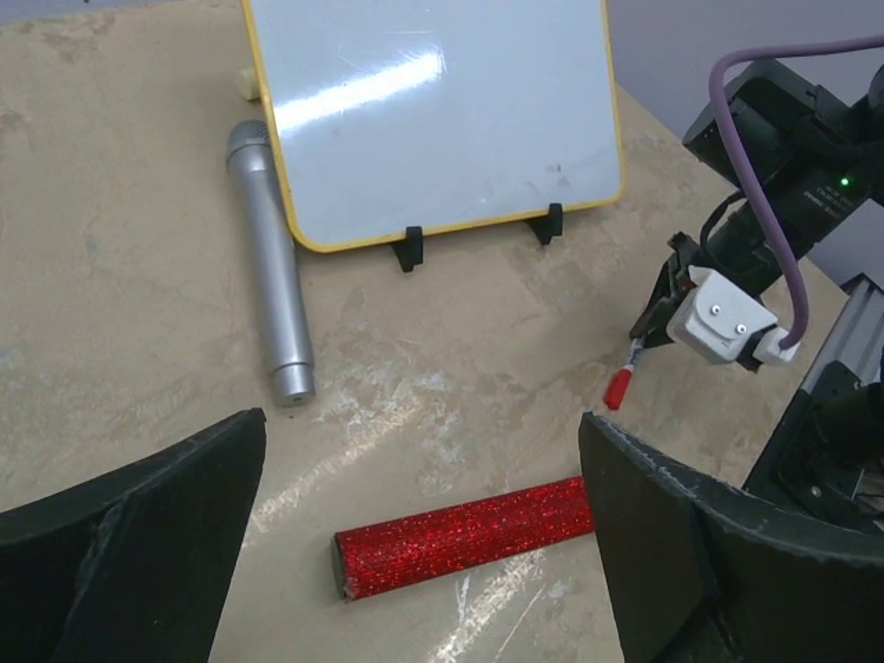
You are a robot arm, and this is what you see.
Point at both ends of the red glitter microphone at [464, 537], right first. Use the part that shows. [590, 501] and [334, 572]
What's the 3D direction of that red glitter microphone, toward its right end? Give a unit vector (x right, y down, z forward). x=0.91, y=-0.09, z=0.40
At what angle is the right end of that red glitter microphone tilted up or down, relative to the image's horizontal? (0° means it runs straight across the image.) 16° up
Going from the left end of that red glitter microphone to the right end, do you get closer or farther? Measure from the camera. Farther
